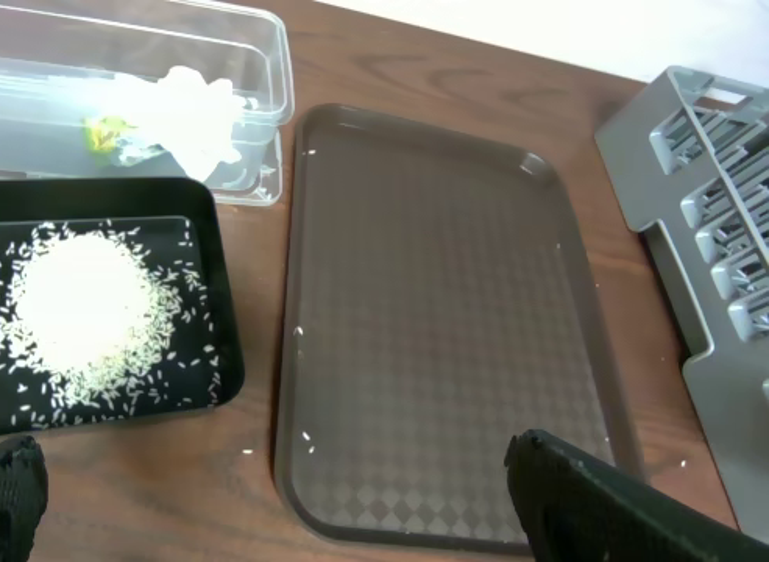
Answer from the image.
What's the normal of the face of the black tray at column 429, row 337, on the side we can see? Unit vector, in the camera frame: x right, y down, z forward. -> (0.39, -0.48, -0.79)
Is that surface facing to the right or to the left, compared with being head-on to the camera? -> right
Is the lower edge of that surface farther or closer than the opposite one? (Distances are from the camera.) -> closer
